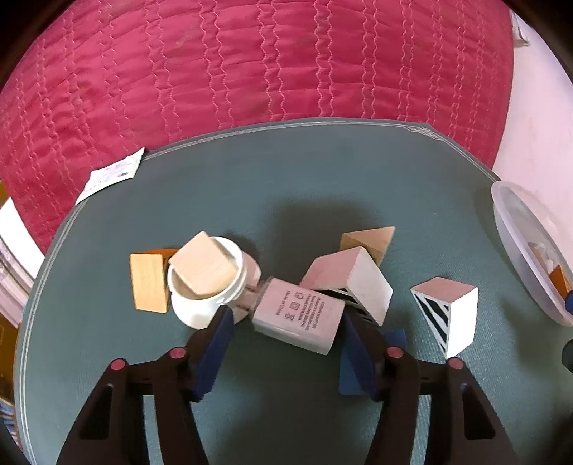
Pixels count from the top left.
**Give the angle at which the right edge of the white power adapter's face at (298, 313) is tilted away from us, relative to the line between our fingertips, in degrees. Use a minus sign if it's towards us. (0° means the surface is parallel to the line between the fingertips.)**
-3

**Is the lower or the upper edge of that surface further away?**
Upper.

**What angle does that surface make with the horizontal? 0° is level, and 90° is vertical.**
7 degrees.

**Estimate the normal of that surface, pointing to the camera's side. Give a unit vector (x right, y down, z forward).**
x=-0.04, y=-0.62, z=-0.79

